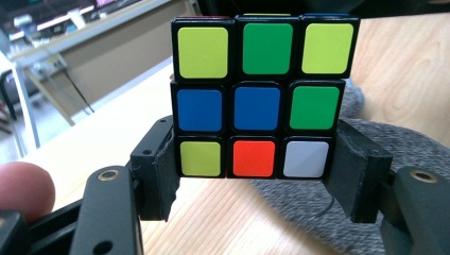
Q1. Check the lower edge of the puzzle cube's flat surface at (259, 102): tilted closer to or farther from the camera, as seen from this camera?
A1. farther

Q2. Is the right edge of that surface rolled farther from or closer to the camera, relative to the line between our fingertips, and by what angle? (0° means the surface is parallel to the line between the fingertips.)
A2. closer by 3 degrees

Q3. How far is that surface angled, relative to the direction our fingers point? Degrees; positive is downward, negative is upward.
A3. 3

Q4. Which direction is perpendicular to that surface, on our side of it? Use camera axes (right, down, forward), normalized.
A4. (-0.05, 0.35, -0.94)

